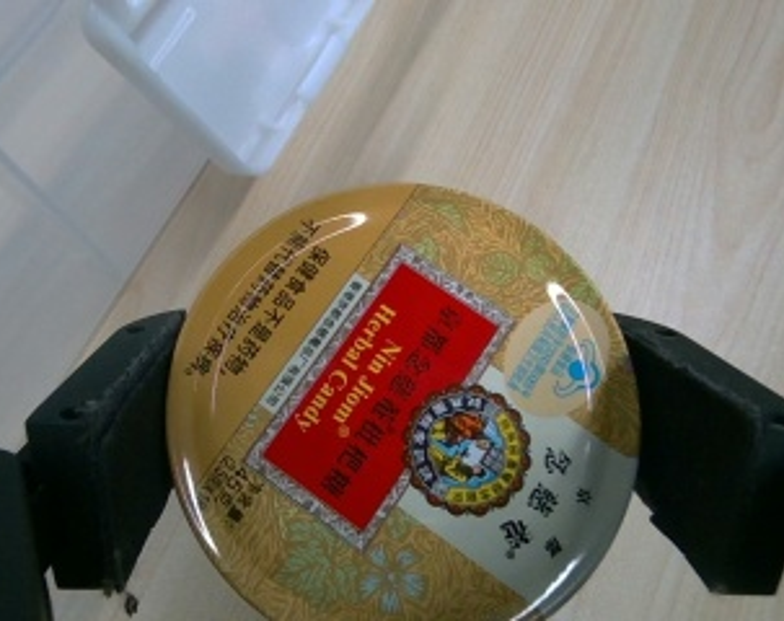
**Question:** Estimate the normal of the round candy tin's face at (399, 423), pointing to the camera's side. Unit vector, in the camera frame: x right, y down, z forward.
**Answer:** (0.08, -0.20, -0.98)

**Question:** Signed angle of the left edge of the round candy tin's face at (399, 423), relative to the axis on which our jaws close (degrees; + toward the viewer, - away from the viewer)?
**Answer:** 0

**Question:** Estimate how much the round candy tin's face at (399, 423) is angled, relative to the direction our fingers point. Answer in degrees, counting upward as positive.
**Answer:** 29

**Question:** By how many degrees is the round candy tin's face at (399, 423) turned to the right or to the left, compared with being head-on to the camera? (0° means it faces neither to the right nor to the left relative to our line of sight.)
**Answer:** right by 5°

